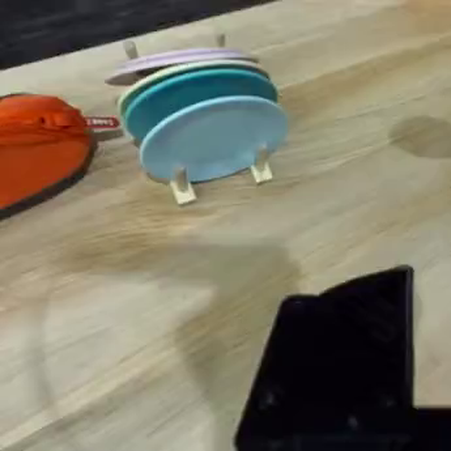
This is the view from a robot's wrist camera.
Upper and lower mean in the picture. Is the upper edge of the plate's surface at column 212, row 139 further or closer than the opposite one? Closer
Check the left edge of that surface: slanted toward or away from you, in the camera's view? Toward
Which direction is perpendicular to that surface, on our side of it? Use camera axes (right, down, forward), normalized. (0.33, 0.87, -0.36)
